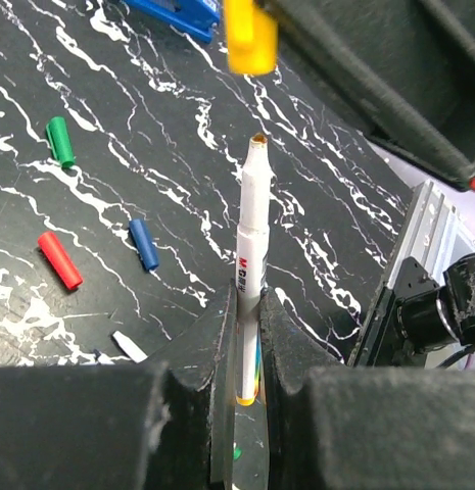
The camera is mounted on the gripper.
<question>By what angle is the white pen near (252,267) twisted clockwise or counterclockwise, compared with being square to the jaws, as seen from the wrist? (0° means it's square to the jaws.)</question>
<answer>3 degrees clockwise</answer>
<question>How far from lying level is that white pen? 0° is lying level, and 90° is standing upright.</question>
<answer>52 degrees</answer>
